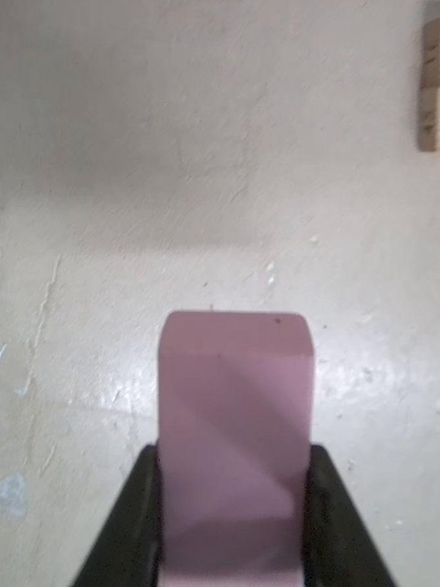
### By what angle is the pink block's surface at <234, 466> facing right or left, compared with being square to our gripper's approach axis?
1° left.

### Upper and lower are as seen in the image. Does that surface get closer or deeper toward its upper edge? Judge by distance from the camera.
Closer.

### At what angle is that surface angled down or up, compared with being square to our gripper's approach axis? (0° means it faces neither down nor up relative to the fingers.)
23° up.

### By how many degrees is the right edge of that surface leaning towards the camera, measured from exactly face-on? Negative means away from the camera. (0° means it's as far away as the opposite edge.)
0

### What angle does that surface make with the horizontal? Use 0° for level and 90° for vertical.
7°.

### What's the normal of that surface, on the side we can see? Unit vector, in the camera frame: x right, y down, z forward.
x=-0.03, y=0.30, z=-0.95

